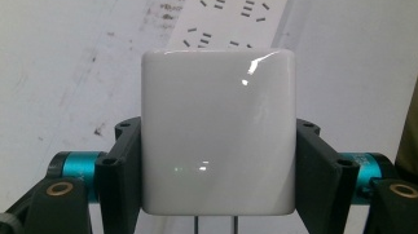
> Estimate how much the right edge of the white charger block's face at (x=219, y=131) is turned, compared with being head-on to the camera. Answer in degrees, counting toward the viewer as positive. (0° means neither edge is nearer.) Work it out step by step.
Normal (right, down, forward): (0.05, -0.02, -1.00)
Result: -5
